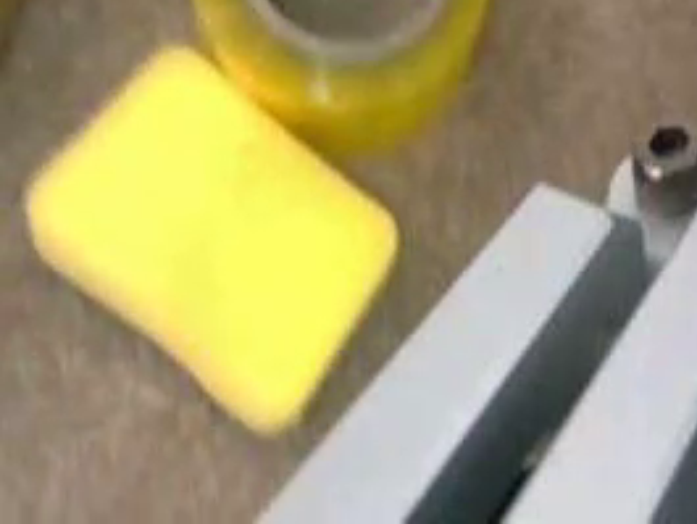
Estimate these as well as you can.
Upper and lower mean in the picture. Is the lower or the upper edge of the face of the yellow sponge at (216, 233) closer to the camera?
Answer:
The lower edge
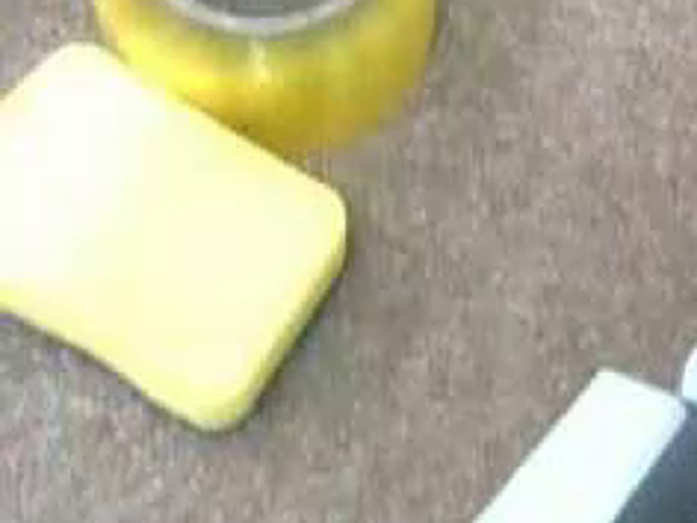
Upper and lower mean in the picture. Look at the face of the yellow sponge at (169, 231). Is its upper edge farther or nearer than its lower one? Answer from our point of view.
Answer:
Farther
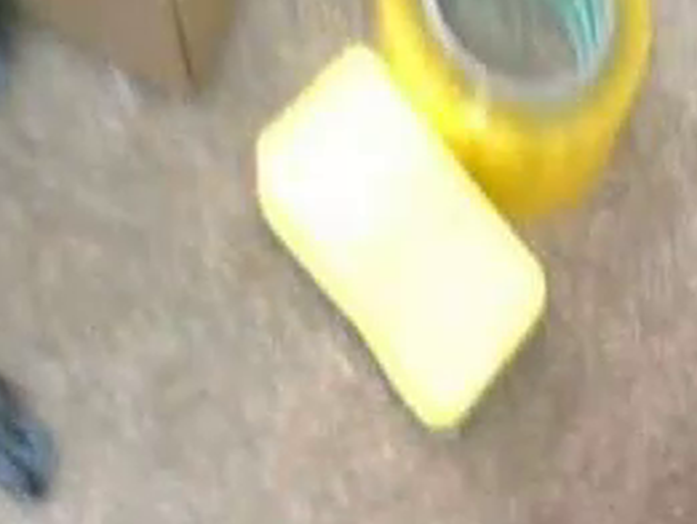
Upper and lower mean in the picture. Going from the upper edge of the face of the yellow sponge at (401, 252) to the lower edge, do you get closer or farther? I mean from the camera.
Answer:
Closer
